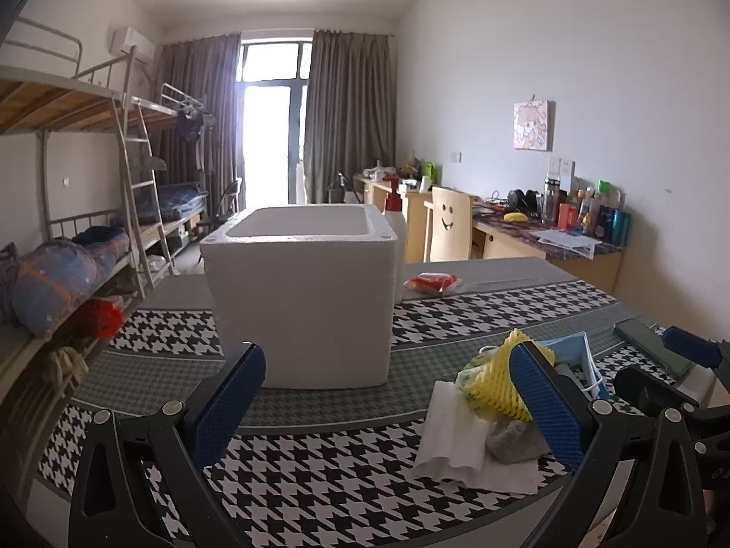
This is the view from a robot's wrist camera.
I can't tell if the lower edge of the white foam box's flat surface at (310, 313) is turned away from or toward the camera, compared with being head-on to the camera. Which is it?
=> away from the camera
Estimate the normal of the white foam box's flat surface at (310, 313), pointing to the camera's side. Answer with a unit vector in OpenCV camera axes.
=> [0.09, 0.39, -0.91]
